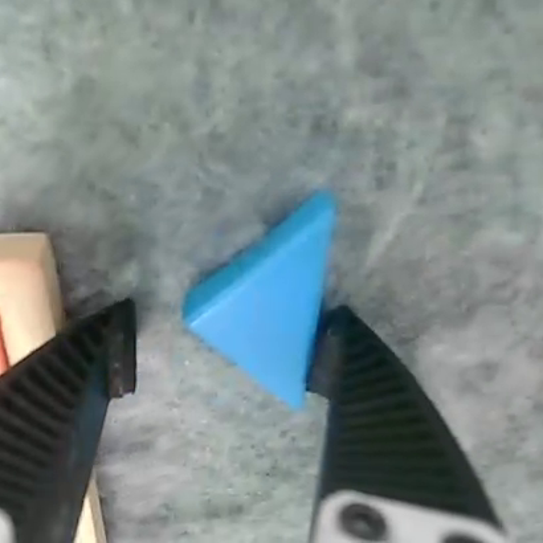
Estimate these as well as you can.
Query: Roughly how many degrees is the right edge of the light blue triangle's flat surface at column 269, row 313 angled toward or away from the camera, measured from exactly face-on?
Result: 12 degrees away
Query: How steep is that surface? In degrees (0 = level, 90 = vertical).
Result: 5 degrees
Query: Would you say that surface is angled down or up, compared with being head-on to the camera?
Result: down
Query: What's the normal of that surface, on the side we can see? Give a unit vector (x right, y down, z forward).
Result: x=0.17, y=0.56, z=-0.81
